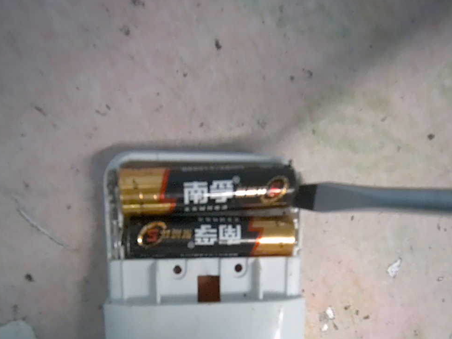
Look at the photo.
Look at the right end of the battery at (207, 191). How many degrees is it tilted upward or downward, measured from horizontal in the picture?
Up by 2°
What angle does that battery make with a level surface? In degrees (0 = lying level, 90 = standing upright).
8°
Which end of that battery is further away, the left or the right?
Right
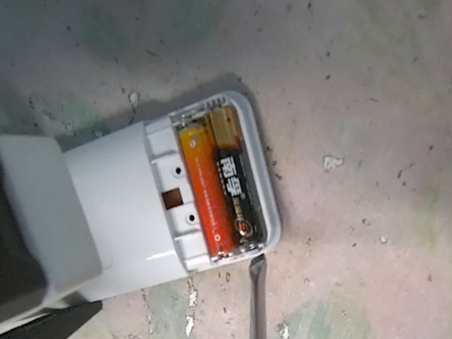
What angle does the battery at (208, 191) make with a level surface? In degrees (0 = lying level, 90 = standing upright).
3°
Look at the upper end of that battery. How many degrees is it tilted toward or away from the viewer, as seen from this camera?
Away by 2°
